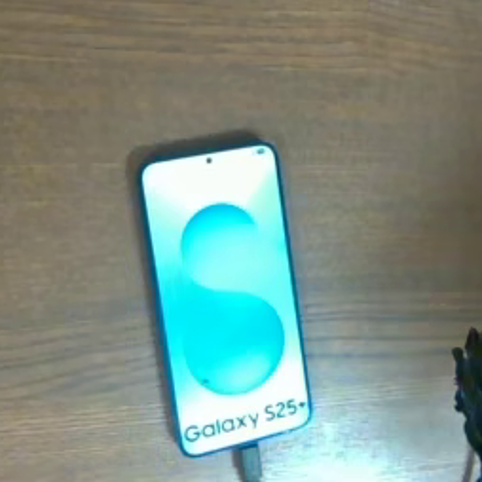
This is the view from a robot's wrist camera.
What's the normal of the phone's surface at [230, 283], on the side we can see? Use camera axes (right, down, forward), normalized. x=0.31, y=0.16, z=-0.94
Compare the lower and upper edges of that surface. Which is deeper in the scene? The lower edge.
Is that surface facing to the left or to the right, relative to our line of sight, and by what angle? 18 deg to the right.
